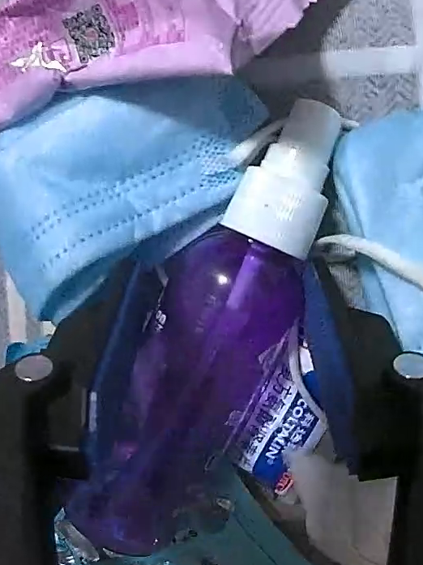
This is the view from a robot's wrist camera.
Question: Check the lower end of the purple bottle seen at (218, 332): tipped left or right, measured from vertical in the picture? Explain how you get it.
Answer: Ends: lower (109, 552); upper (317, 102)
Result: left

